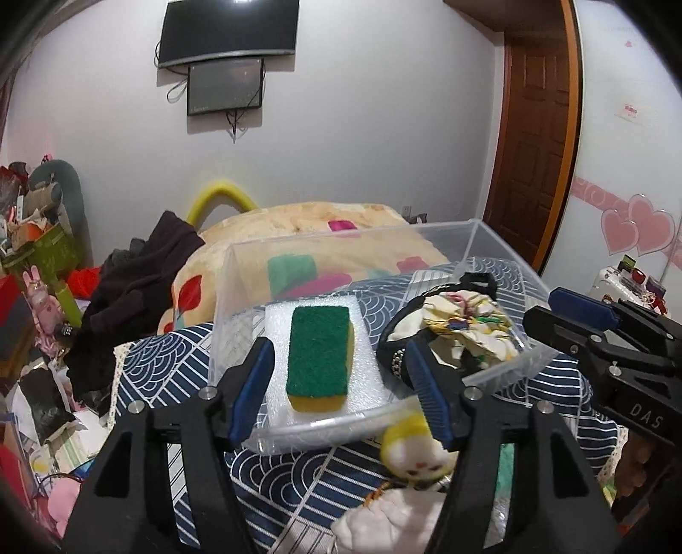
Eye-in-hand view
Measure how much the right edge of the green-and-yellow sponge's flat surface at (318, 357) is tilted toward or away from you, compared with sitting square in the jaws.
1° away
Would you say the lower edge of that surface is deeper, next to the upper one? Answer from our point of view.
No
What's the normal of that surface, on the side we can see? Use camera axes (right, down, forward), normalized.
x=0.02, y=-0.73, z=-0.69
